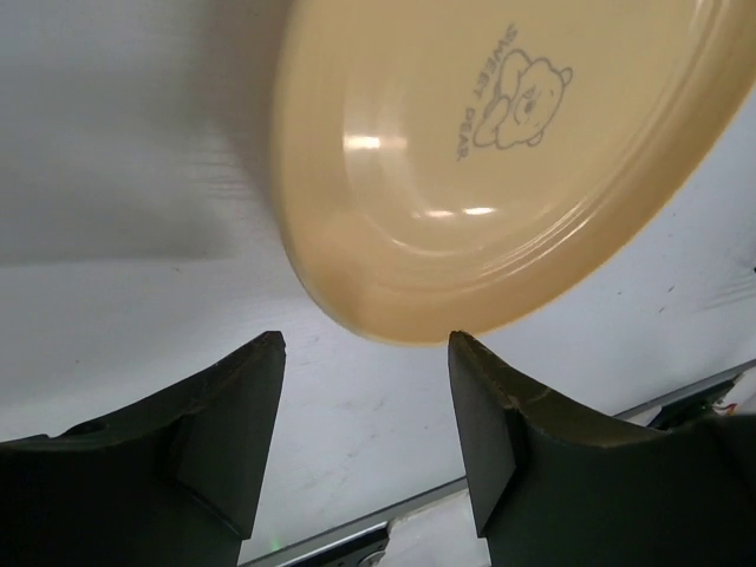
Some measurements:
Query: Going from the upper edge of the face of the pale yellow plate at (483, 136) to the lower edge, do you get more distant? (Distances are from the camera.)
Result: yes
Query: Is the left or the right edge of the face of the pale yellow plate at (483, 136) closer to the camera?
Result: left
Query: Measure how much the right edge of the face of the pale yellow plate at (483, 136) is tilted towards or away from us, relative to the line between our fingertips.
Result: 27 deg away
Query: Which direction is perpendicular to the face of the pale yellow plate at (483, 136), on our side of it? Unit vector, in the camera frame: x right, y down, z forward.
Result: (0.45, 0.59, -0.67)
